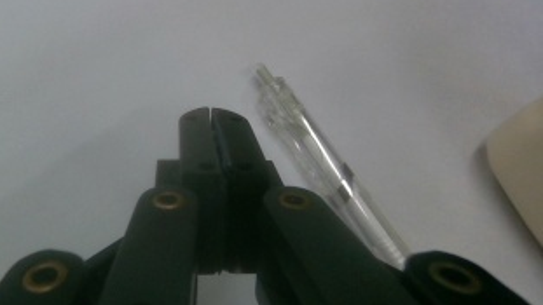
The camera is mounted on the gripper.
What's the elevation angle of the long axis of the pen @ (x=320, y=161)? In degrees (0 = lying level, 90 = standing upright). 0 degrees
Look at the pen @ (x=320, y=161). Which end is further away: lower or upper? upper
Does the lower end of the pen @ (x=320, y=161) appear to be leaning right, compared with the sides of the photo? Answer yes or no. yes
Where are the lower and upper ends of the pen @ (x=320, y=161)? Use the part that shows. (x=400, y=269) and (x=252, y=70)
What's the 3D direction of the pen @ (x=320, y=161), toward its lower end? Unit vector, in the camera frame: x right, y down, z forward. [0.53, 0.81, -0.25]
